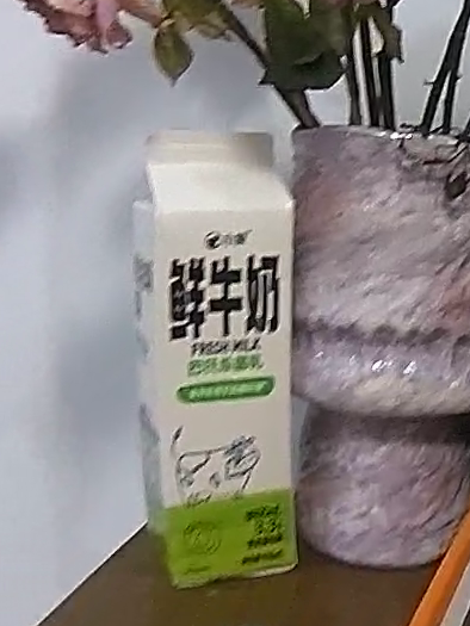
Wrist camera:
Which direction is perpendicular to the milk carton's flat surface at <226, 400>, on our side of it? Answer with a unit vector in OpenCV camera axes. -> [0.25, 0.17, -0.95]
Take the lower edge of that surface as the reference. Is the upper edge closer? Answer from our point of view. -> Yes
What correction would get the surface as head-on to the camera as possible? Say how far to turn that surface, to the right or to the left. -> Turn it left by 15°
